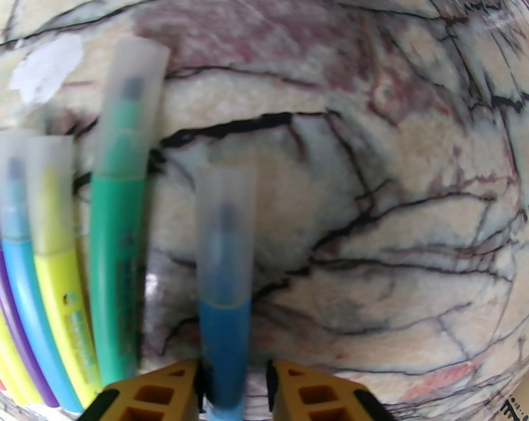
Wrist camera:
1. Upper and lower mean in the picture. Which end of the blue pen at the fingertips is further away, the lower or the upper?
the lower end
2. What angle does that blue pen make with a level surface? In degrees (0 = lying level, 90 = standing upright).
4 degrees
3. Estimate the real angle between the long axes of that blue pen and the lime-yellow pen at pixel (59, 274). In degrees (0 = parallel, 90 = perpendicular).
2 degrees
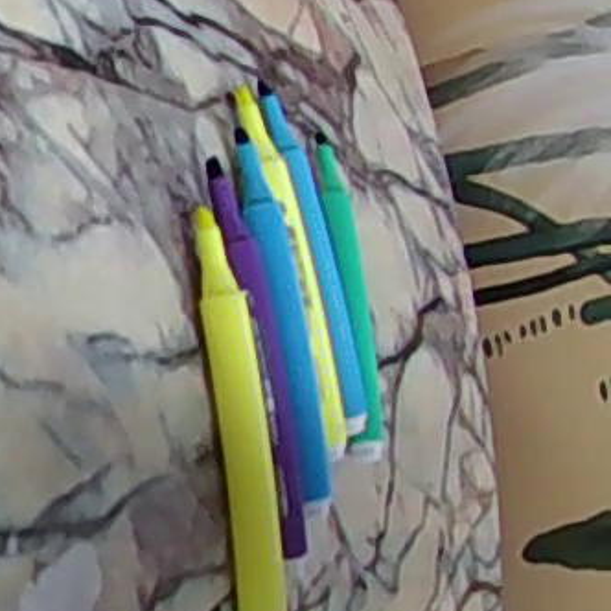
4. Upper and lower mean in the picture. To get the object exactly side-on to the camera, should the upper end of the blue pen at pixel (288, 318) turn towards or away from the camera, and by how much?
turn it 6 degrees towards the camera
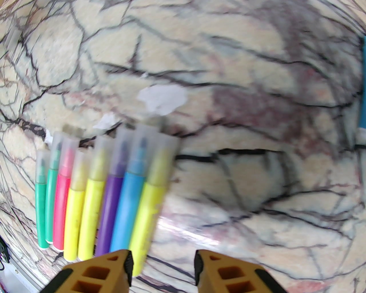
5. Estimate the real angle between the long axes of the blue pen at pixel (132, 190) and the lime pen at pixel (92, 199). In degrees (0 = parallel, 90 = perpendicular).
1 degree
